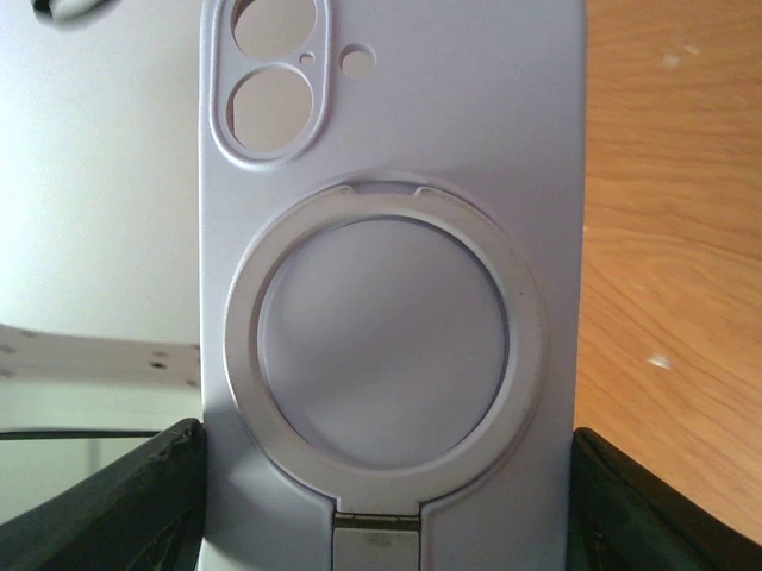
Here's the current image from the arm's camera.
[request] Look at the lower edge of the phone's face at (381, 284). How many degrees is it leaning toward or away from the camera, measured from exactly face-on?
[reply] 0 deg
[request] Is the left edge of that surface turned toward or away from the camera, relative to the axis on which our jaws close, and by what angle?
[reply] away by 1 deg
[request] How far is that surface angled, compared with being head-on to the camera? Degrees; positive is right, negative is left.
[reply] -2
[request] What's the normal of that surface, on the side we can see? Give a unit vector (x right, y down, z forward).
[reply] (-0.04, -0.01, -1.00)
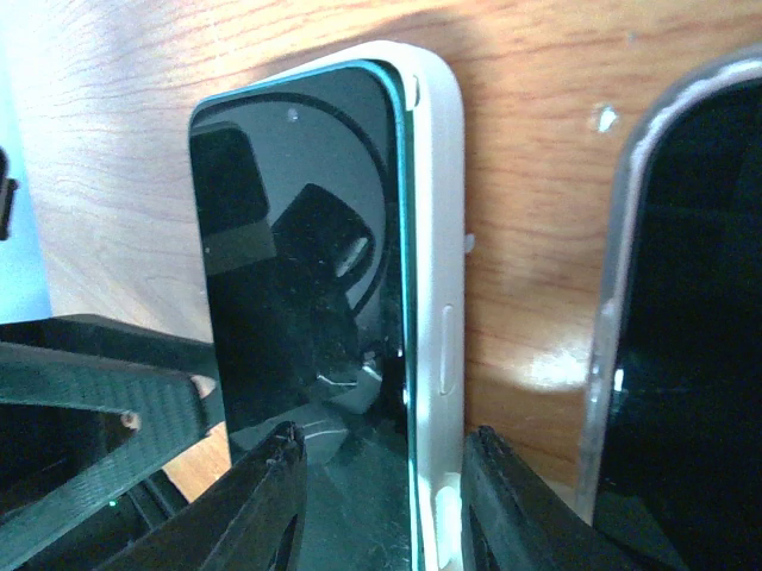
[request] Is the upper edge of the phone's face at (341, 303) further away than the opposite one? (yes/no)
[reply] no
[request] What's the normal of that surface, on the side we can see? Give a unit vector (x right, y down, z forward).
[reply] (-0.61, 0.19, -0.77)
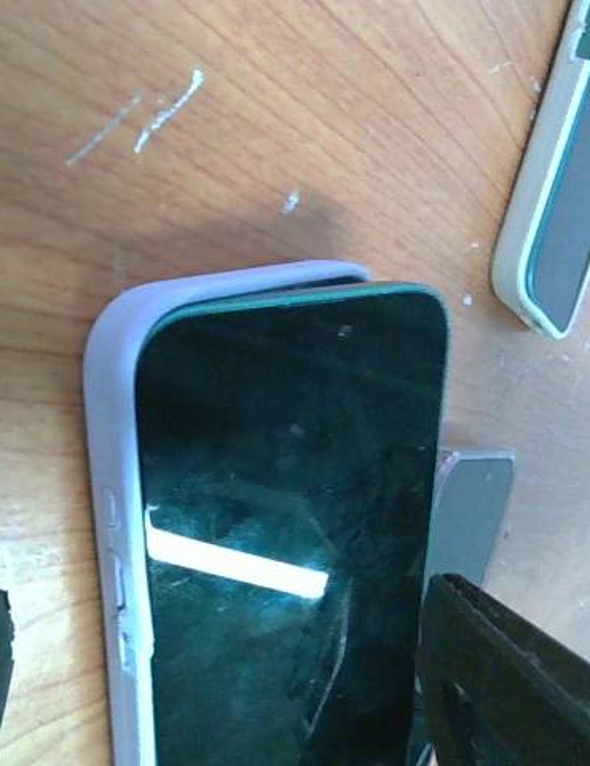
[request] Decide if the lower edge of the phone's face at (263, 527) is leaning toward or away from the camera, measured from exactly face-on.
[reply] away
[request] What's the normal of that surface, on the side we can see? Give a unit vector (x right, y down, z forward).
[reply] (0.66, 0.24, -0.71)
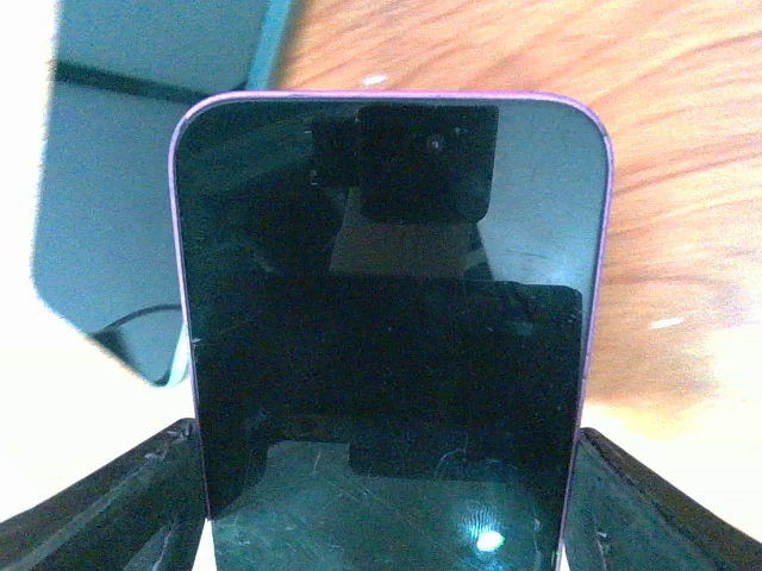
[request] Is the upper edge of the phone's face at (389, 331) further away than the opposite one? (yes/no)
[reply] no
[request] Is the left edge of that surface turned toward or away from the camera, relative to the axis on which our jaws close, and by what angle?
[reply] 0 deg
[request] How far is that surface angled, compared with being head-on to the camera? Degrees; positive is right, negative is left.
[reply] 0
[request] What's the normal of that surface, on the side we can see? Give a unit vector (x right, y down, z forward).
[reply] (-0.01, 0.19, -0.98)
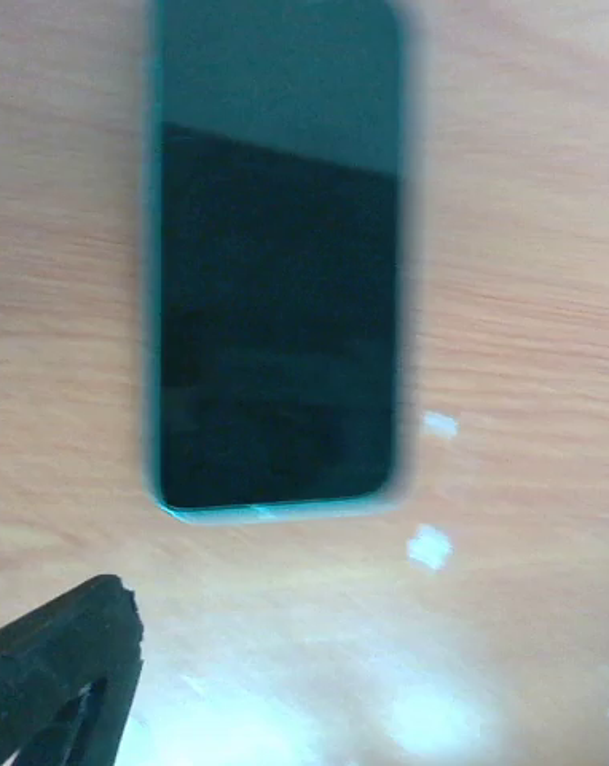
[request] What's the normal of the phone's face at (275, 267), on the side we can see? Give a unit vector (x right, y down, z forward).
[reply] (0.28, 0.01, -0.96)
